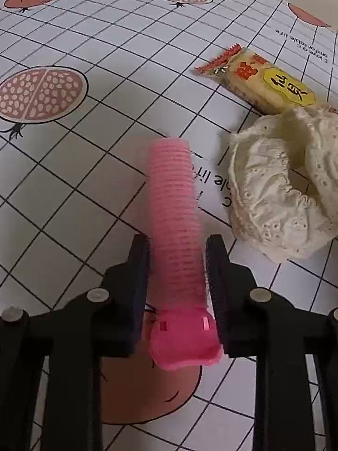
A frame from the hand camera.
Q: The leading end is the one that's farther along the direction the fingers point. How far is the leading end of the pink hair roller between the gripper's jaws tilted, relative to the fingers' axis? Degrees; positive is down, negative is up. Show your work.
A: Ends: upper x=167, y=138; lower x=187, y=368
Axis, lower to upper (right, down, forward): (-0.07, -0.95, 0.32)
Fingers: (0.01, -0.44, 0.90)
Result: -45
